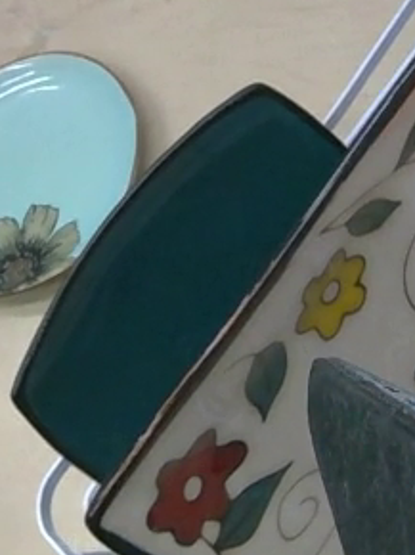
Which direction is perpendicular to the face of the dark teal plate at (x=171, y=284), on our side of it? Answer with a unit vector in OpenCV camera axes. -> (0.57, 0.35, -0.74)
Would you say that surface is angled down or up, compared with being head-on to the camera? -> down
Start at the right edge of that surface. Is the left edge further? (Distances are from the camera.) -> no
